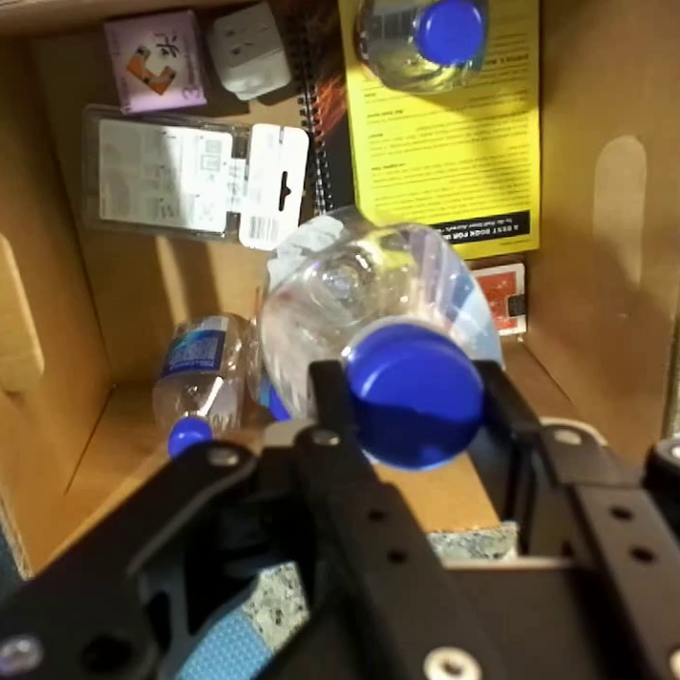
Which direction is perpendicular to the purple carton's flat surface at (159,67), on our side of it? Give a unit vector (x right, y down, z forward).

(0.09, 0.41, -0.91)

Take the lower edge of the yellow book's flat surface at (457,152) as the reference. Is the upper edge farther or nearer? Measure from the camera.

nearer

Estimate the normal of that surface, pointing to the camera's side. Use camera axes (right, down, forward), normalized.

(0.06, 0.40, -0.91)

